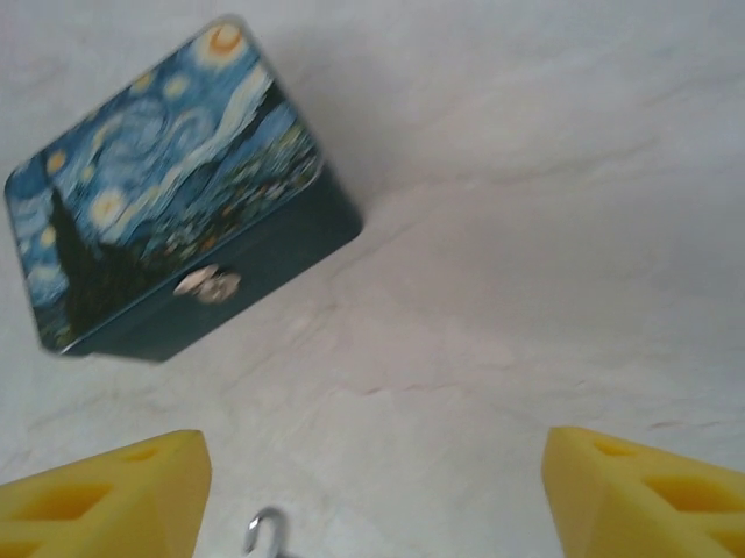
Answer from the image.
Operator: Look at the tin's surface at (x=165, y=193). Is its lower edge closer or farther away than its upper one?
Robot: Closer.
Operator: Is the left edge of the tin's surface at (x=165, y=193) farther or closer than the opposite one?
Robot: Farther.
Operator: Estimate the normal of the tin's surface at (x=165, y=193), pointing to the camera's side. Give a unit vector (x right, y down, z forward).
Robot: (-0.27, -0.26, -0.93)
